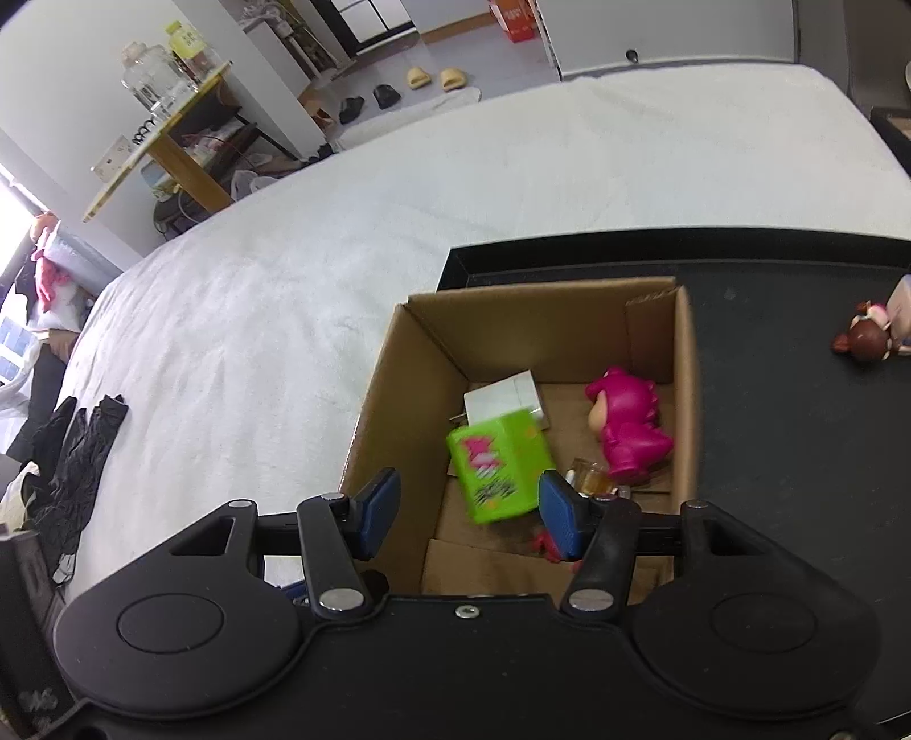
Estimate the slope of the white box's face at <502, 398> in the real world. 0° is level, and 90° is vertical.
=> 2 deg
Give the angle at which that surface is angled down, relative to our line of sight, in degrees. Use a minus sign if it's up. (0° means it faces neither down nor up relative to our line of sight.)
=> -26
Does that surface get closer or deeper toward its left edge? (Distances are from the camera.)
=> Deeper
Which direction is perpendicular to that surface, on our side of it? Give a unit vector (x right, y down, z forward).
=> x=-0.41, y=-0.47, z=-0.78
